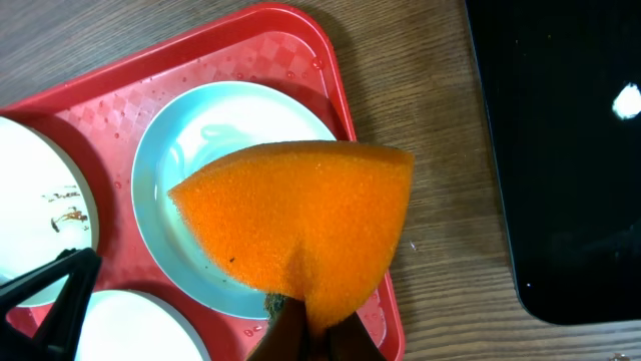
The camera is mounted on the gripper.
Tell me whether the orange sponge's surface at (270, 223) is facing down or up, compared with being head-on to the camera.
down
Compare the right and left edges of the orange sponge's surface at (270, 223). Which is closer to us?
the right edge
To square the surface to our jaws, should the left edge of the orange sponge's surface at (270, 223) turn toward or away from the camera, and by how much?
turn it toward the camera by 19°
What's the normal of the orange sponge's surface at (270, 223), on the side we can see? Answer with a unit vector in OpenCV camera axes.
[-0.32, 0.20, -0.93]
